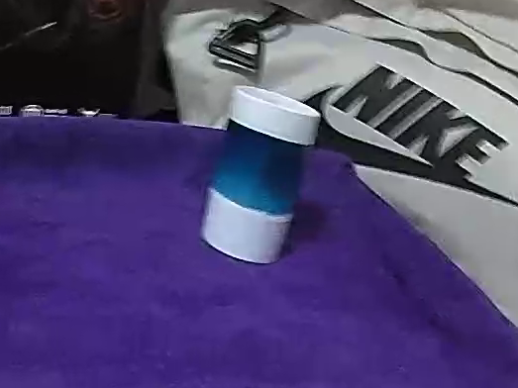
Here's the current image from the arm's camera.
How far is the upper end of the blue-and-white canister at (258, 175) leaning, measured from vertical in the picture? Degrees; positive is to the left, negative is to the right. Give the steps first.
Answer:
Ends: upper (279, 93); lower (235, 257)
Result: -15
